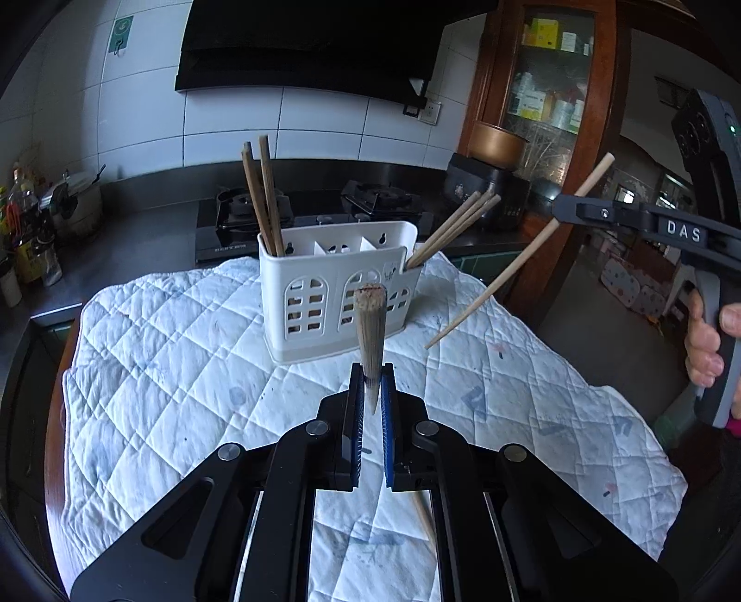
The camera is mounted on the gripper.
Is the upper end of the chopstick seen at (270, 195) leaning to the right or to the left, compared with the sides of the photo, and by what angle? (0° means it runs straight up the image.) left by 9 degrees
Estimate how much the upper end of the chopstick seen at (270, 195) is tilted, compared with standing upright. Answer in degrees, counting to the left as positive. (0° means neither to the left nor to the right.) 10
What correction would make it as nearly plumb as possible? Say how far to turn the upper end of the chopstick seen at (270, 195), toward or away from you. turn it away from me by 2 degrees
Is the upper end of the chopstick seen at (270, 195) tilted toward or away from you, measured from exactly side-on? toward
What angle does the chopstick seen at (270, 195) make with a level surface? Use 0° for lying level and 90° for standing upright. 80 degrees
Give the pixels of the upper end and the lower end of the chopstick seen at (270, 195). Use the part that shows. (262, 135) and (281, 256)
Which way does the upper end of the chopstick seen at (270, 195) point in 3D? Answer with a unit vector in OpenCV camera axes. [0.00, -0.75, -0.66]
